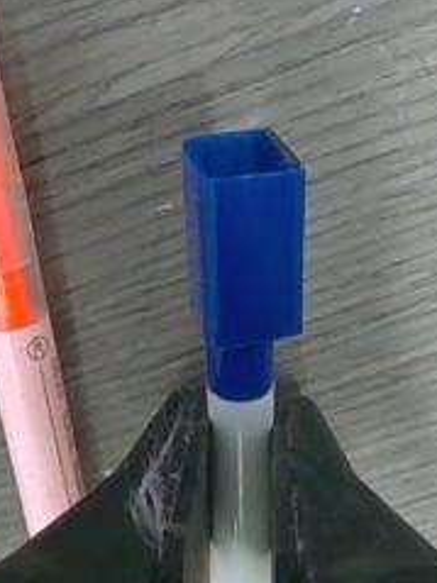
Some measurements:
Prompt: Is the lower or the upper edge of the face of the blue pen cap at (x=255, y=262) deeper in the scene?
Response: The lower edge.

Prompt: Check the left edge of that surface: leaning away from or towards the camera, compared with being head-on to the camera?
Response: Towards the camera.

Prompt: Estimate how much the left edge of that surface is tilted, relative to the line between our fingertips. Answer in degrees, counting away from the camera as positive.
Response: -11

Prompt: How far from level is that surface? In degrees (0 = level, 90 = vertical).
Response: 11 deg.

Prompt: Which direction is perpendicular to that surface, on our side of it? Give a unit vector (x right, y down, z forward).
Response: [0.18, 0.43, -0.89]

